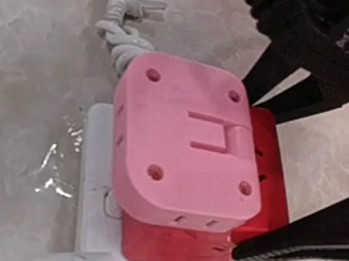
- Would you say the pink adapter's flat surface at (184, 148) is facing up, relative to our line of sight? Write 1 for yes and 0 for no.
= 1
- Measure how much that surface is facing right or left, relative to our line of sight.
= right by 28 degrees
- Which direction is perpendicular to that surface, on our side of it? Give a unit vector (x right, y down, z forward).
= (0.42, -0.44, -0.80)
